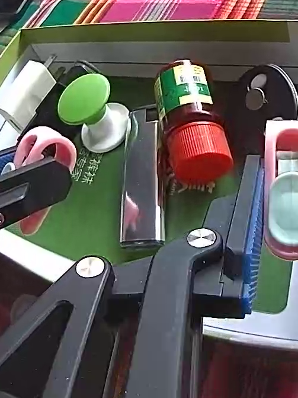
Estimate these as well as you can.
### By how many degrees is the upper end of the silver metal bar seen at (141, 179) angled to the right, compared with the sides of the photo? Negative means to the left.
0

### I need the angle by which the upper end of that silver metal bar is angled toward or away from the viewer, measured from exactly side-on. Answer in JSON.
{"direction": "away", "degrees": 28}

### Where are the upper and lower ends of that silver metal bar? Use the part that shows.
(143, 110) and (143, 249)

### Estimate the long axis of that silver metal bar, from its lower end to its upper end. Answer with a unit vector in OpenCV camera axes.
x=0.01, y=-0.91, z=0.41

